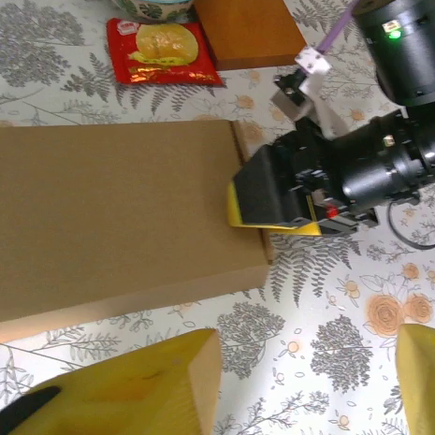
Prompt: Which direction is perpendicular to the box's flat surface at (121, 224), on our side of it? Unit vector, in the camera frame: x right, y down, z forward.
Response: x=0.11, y=-0.37, z=-0.92

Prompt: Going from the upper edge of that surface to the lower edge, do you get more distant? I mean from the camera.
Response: No.

